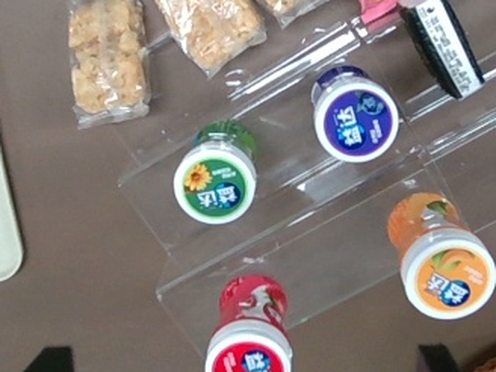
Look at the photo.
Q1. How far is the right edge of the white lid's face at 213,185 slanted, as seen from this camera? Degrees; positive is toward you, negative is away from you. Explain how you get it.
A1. Normal (right, down, forward): [-0.05, 0.34, -0.94]
Result: 7

